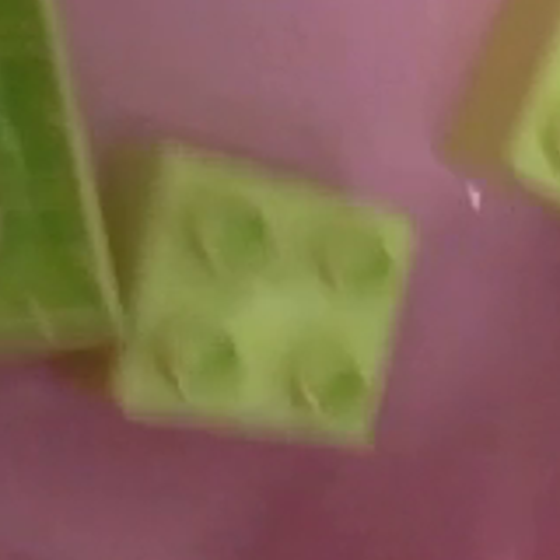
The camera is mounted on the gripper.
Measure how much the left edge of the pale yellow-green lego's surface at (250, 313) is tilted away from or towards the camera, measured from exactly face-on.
towards the camera by 24 degrees

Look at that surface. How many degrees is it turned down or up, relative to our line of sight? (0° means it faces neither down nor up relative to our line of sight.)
down by 6 degrees

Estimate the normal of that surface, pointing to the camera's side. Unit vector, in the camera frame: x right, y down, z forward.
(0.42, 0.08, -0.91)

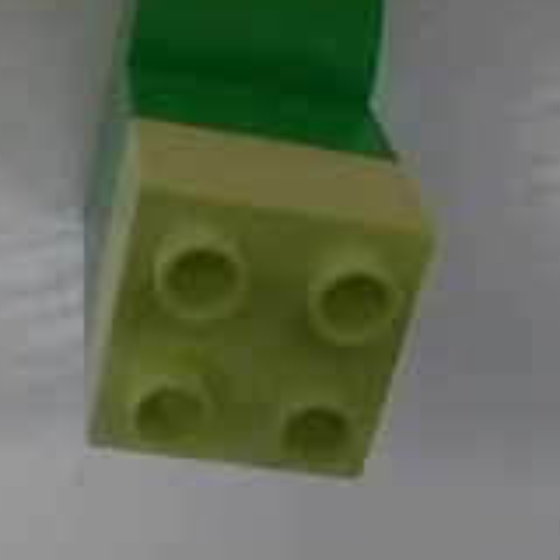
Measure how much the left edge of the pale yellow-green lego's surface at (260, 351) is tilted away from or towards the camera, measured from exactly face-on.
towards the camera by 6 degrees

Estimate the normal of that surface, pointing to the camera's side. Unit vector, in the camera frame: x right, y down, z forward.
(0.11, 0.42, -0.90)

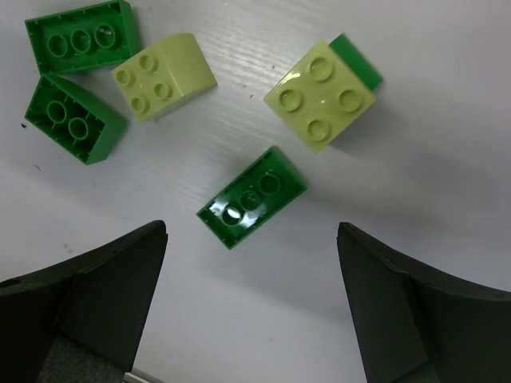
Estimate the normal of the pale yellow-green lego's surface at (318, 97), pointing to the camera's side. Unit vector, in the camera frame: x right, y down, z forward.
(-0.19, 0.26, -0.95)

